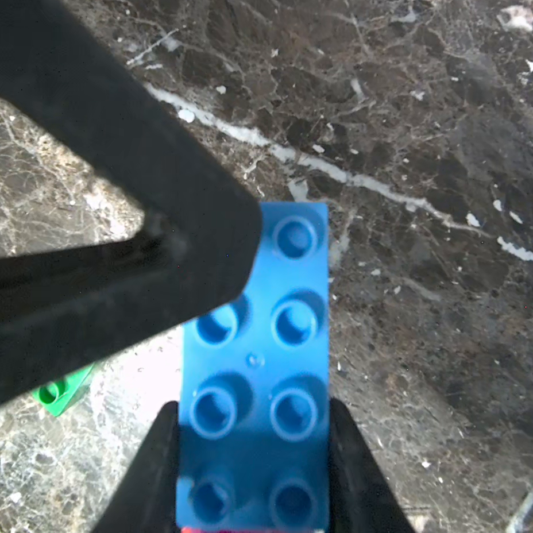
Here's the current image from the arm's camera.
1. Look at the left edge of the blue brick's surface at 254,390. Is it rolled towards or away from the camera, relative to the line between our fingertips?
Away
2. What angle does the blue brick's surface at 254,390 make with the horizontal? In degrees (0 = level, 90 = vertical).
5°
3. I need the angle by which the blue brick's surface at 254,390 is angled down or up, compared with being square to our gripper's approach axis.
Up by 32°
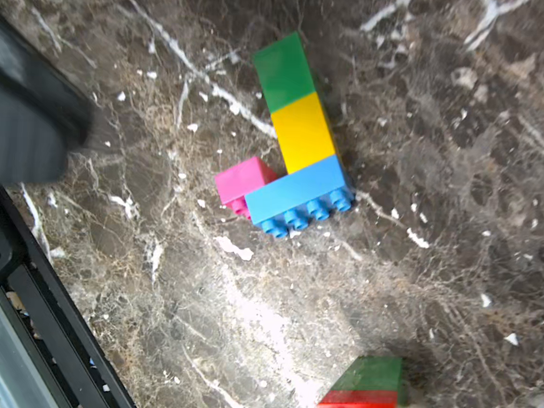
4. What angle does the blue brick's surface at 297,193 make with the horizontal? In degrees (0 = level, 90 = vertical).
2°
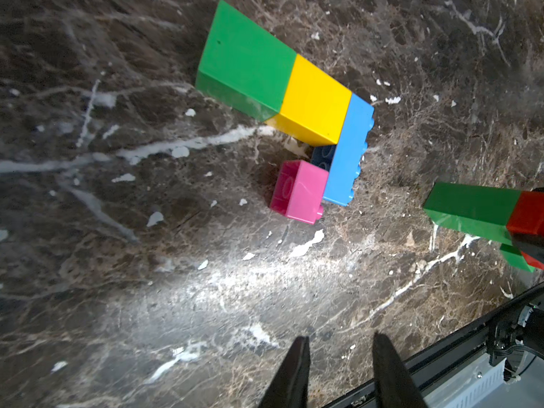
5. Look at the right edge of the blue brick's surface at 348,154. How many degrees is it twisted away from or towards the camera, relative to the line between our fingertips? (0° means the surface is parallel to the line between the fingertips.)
Away by 31°
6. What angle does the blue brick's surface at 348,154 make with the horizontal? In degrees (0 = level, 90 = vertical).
1°
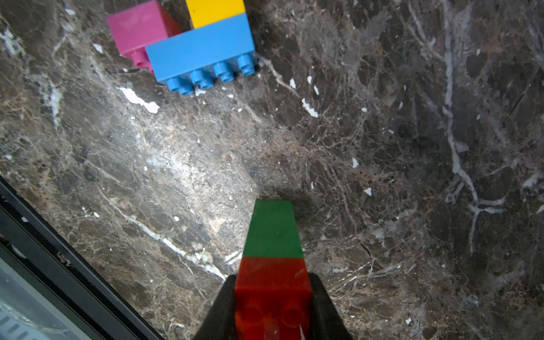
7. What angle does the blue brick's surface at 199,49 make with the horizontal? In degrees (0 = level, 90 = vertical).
1°
